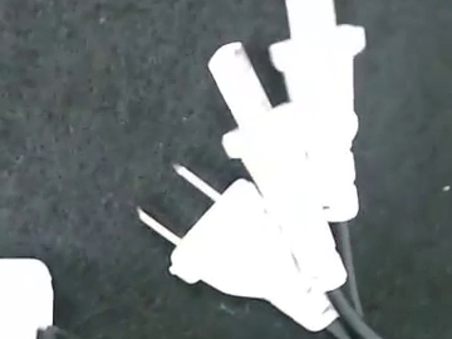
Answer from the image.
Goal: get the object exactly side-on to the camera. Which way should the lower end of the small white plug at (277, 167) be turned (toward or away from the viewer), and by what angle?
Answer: Turn it 20 deg toward the viewer.
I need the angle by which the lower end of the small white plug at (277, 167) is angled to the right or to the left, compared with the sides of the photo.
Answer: 24 deg right.
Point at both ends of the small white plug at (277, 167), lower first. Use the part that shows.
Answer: (333, 289) and (222, 46)
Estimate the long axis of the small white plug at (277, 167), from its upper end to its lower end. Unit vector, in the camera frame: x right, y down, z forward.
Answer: (0.42, 0.86, 0.30)
